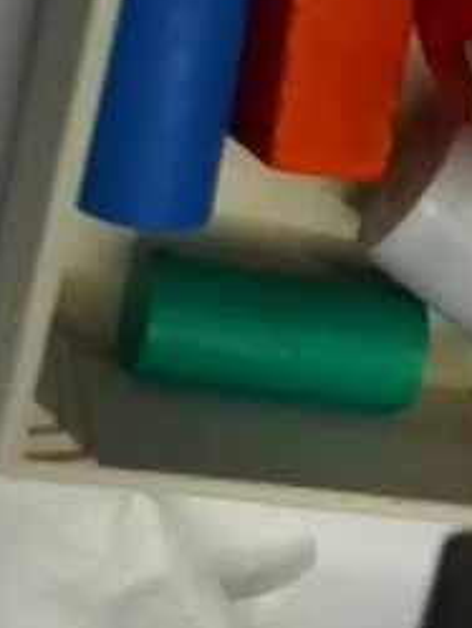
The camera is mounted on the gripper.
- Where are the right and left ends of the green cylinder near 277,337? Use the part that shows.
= 427,359 and 121,315
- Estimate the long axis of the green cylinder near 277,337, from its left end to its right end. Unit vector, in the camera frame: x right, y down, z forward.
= [0.97, 0.14, 0.21]
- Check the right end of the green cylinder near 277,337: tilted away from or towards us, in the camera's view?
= away
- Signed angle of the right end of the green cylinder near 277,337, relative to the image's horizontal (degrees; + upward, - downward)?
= -8
